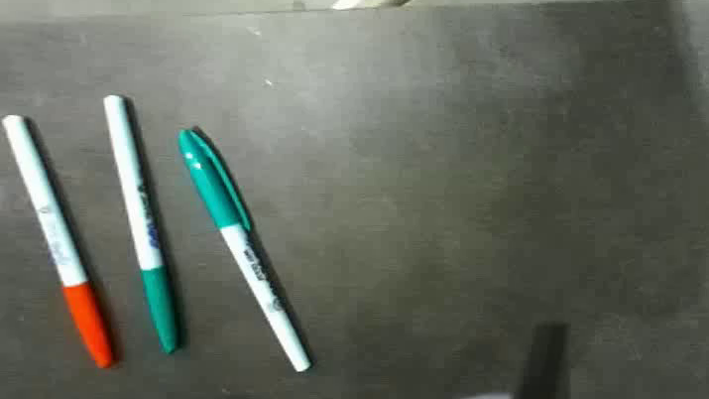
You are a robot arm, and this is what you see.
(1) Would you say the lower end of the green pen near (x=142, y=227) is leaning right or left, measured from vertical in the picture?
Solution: Right
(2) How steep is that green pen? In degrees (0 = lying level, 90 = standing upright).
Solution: 2°
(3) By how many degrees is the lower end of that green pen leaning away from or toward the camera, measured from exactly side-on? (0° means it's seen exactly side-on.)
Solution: Away by 11°
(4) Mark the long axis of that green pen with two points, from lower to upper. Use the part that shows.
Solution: (x=172, y=352) and (x=111, y=95)
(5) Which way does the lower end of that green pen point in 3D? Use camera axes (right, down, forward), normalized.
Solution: x=0.12, y=0.98, z=0.17
